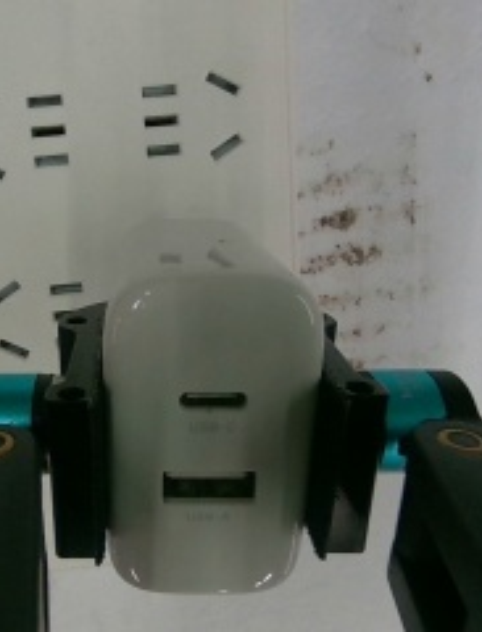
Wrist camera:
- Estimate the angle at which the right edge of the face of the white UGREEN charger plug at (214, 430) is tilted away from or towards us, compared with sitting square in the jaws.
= 0 deg
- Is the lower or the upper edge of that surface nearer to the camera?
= the upper edge
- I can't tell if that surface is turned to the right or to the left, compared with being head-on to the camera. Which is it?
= to the right
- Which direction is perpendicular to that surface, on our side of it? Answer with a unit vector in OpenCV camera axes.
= (0.19, 0.27, -0.94)
